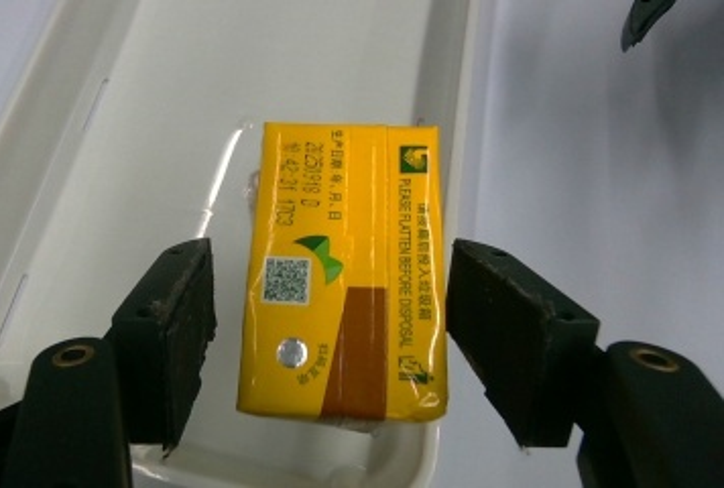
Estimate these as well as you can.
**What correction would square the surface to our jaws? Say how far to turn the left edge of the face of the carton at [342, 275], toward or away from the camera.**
Turn it 4° toward the camera.

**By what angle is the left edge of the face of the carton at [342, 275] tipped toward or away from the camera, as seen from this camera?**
2° toward.

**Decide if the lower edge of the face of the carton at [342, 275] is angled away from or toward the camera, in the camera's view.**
Toward.

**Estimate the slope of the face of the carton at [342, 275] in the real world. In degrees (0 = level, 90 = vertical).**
1°.

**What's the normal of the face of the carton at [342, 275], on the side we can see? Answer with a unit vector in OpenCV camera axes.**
x=0.08, y=-0.30, z=-0.95

